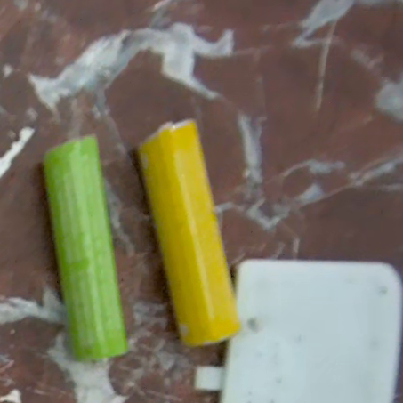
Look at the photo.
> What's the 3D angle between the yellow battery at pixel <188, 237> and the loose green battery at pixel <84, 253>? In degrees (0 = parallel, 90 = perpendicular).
6 degrees
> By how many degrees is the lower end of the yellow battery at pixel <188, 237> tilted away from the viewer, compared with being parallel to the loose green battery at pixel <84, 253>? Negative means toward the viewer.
3
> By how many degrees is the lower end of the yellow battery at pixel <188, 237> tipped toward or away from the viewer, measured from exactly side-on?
0 degrees
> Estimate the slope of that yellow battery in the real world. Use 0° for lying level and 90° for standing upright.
0 degrees
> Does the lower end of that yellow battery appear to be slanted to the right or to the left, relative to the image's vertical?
to the right
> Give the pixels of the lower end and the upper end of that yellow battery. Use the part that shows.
<213, 344> and <162, 127>
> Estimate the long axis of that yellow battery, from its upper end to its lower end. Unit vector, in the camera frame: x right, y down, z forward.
(0.29, 0.96, -0.03)
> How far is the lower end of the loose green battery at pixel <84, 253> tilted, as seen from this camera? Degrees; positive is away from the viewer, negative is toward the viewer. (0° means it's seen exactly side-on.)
-4
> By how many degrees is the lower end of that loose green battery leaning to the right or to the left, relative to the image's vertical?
to the right by 8 degrees
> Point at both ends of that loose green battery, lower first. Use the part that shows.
<100, 360> and <67, 141>
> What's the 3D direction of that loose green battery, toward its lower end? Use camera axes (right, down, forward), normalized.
(0.21, 0.97, -0.09)
